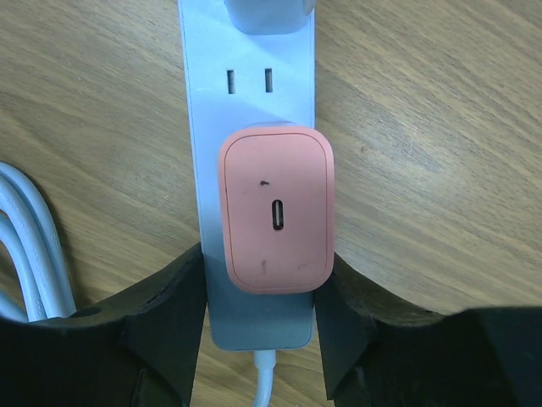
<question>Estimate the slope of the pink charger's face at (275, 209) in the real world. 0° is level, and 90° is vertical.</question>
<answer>3 deg</answer>
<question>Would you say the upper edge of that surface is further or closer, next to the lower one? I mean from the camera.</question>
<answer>closer</answer>
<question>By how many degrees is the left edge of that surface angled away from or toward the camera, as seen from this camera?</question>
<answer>away by 1 deg</answer>
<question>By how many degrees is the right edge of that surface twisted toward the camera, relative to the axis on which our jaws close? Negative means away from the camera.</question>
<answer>1</answer>
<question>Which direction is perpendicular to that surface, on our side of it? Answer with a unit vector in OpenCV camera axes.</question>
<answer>(-0.03, 0.23, -0.97)</answer>
